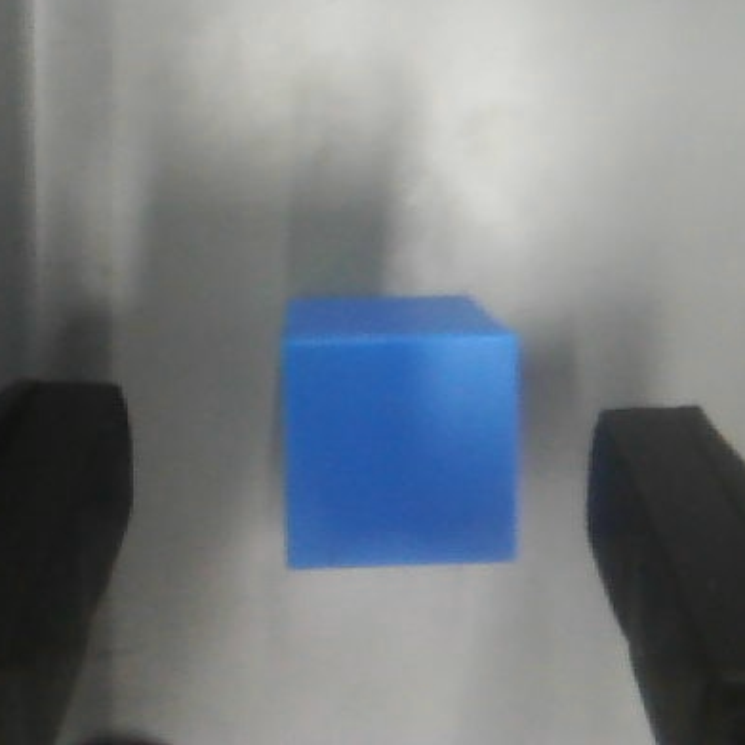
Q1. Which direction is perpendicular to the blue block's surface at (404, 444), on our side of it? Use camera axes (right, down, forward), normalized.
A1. [0.07, 0.21, -0.97]

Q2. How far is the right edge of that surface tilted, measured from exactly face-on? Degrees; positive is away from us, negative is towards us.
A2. 6

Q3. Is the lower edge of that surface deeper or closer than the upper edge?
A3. deeper

